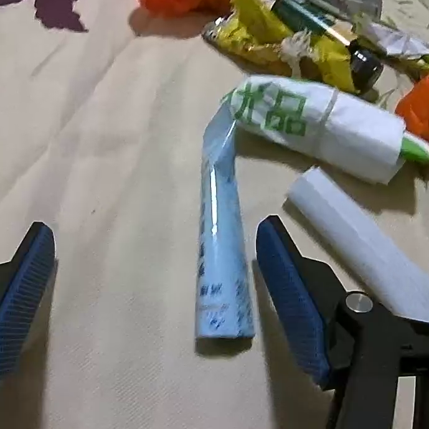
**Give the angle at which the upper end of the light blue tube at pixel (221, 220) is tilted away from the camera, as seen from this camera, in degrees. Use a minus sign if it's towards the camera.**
33

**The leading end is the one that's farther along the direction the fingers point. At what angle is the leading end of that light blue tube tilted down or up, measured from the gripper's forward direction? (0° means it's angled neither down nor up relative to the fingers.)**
32° up

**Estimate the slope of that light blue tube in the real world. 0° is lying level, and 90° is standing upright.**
2°

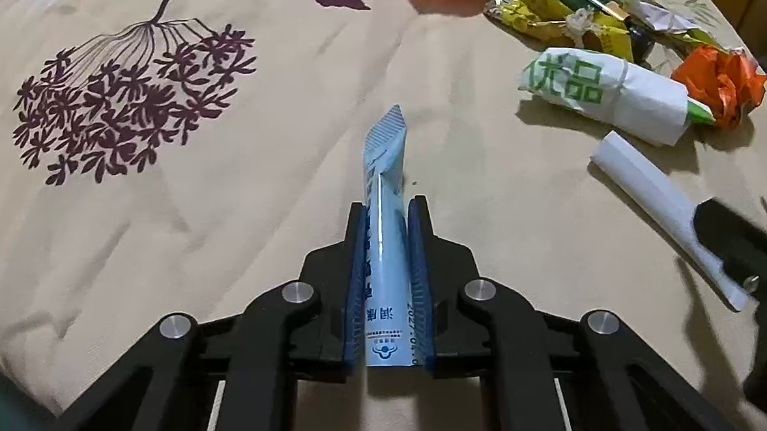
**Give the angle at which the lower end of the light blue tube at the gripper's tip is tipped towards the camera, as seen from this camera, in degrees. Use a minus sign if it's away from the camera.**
44

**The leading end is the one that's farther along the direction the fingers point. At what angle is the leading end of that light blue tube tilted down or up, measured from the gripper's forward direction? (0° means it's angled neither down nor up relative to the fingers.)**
18° up

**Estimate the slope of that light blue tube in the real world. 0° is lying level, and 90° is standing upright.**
14°

